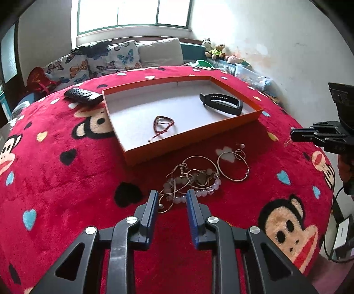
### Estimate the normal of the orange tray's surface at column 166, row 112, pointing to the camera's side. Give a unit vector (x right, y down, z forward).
(0.12, -0.67, -0.73)

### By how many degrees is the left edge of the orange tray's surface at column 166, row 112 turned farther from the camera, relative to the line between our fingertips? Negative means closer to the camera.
-5

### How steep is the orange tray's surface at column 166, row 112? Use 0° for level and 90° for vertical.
1 degree

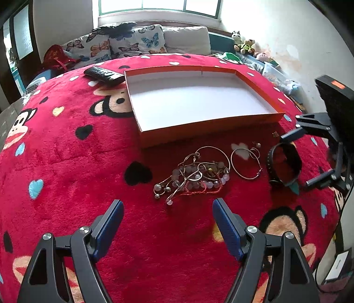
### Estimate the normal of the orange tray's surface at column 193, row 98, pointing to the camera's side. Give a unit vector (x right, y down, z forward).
(0.12, -0.57, -0.81)

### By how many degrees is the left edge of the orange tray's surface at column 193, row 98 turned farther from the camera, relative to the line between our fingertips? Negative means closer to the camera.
-3

